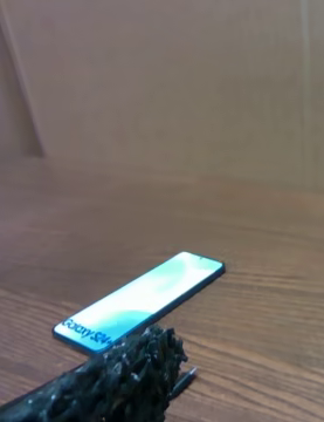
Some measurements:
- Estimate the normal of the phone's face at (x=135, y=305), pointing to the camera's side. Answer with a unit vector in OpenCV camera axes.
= x=-0.21, y=-0.90, z=-0.37
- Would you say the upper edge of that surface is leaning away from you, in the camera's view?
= yes
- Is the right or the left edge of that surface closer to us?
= the right edge
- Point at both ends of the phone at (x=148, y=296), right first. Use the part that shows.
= (x=217, y=254) and (x=62, y=347)
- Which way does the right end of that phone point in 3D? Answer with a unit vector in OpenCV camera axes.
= x=0.80, y=-0.38, z=0.47
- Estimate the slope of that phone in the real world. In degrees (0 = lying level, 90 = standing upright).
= 0 degrees
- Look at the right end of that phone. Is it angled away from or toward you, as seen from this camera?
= away from me
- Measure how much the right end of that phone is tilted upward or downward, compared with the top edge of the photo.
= upward by 31 degrees
